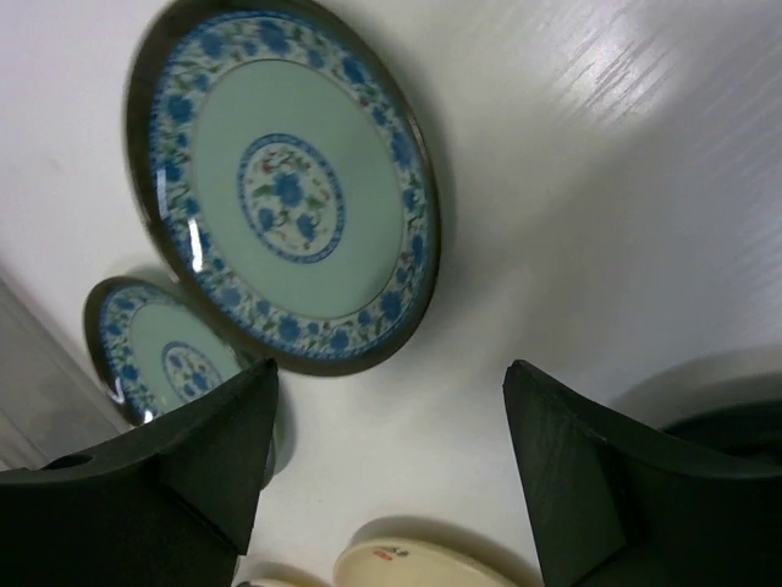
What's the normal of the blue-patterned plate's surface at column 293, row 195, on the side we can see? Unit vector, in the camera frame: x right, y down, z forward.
x=-0.46, y=0.41, z=-0.79
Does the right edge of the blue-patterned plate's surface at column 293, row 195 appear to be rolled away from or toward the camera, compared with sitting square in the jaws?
Toward the camera.
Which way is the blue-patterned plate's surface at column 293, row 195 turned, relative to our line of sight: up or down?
Down.
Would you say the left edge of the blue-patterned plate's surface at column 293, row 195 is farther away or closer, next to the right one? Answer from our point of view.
Farther away.
